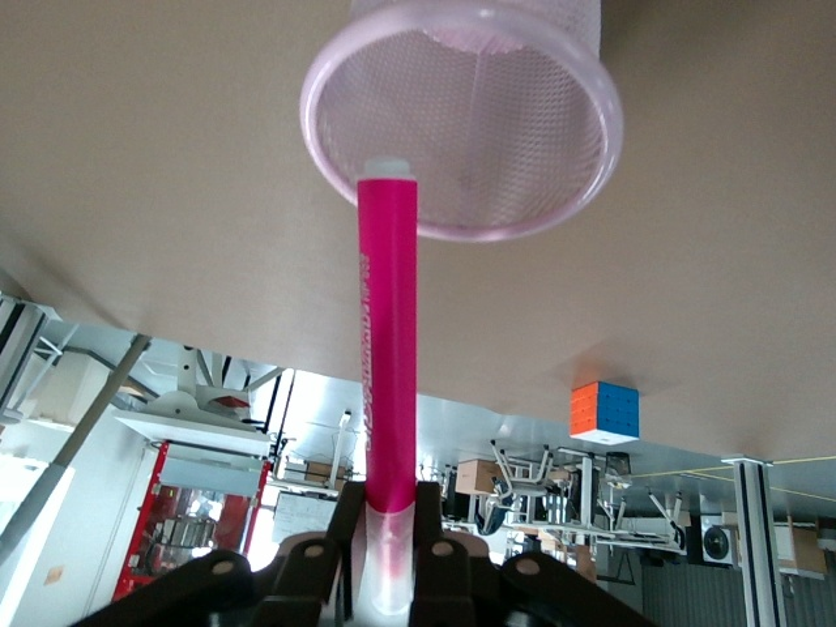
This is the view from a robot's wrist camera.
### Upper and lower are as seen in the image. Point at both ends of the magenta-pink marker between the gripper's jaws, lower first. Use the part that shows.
[392, 613] and [387, 158]

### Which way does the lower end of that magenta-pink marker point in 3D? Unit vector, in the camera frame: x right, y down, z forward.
(0.00, 0.97, 0.25)

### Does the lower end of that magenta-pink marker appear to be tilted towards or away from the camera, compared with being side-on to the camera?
away

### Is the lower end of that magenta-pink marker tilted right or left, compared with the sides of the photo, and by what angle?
right by 1°

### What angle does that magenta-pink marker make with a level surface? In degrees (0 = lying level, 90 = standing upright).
52°

